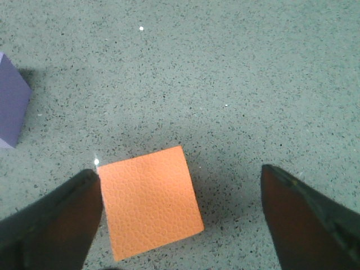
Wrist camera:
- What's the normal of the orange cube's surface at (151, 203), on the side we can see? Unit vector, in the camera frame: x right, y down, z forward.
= x=0.11, y=-0.36, z=-0.93
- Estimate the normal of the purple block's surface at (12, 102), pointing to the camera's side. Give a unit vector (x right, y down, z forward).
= x=0.99, y=0.09, z=0.12
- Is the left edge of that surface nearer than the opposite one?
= Yes.
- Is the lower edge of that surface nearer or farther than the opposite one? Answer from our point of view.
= Farther.
